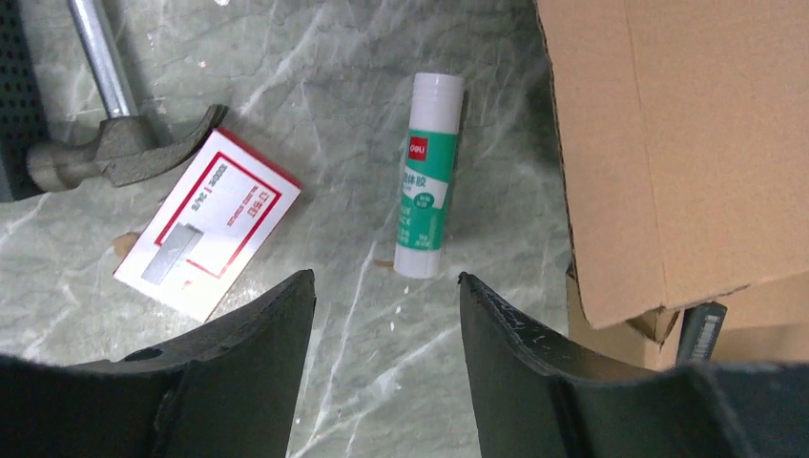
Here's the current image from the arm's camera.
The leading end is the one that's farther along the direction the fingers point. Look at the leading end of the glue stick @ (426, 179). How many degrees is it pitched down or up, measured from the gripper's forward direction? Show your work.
Ends: upper (439, 73); lower (414, 278)
Axis, lower to upper (right, down, forward): [0.11, -0.96, -0.26]
Fingers: [0.01, -0.77, 0.64]
Result: up by 54°

